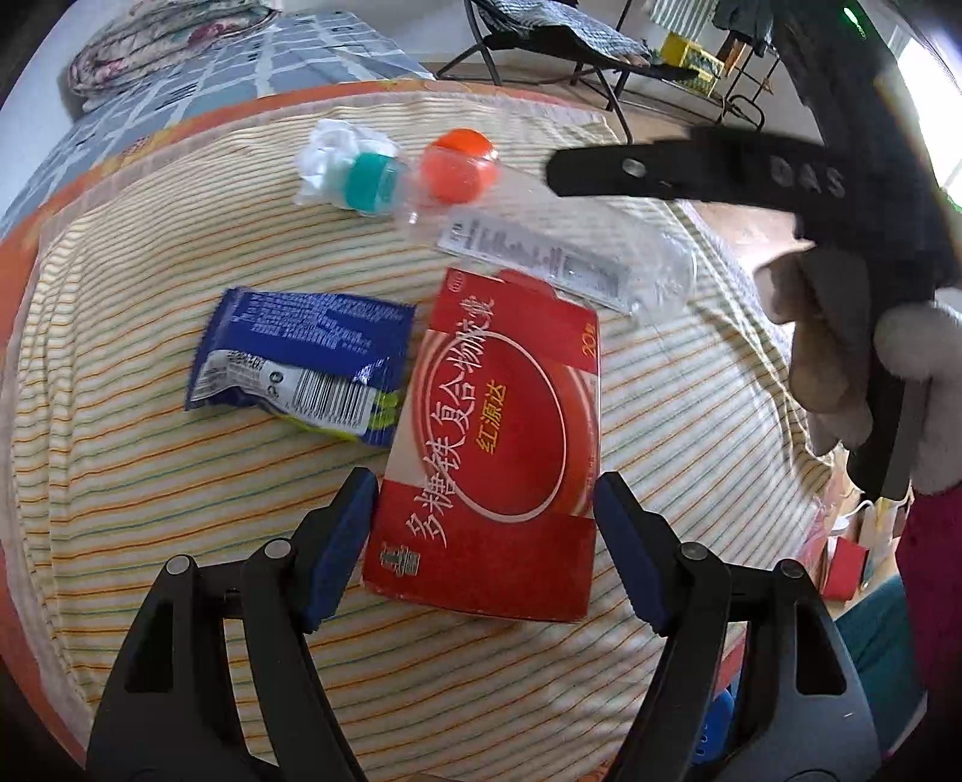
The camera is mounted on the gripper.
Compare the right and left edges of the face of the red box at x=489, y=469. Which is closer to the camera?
the left edge
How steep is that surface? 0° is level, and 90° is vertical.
1 degree
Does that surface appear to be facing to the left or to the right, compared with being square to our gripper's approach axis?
to the right
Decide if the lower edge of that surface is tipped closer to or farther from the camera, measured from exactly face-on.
closer to the camera
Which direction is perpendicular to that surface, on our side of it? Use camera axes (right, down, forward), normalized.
[0.24, -0.42, -0.88]
